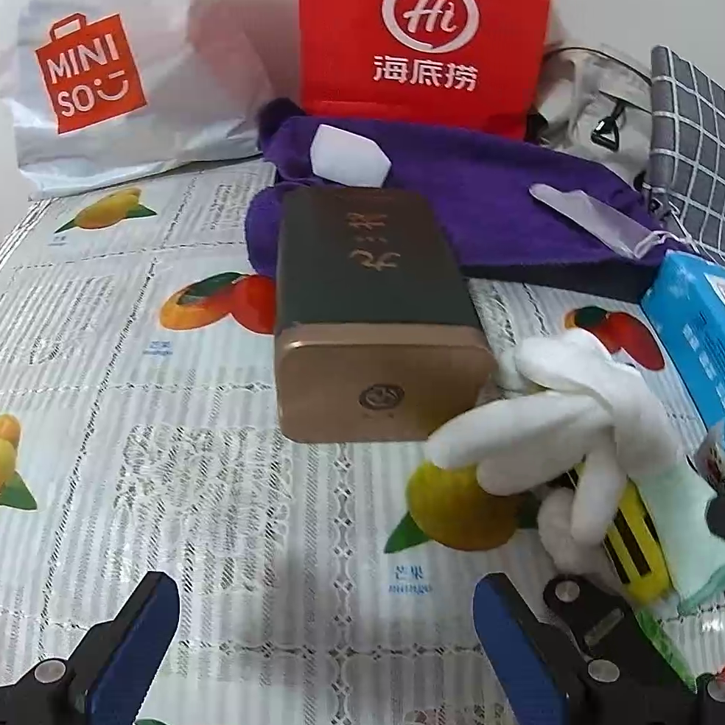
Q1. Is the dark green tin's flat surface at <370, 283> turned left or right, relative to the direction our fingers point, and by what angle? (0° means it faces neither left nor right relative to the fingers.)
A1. 1 deg right

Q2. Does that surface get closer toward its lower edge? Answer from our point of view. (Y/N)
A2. Y

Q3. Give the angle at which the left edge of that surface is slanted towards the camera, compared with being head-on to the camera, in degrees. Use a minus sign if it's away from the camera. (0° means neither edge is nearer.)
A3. 9

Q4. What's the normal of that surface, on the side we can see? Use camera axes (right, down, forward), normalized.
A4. x=0.09, y=-0.65, z=-0.76

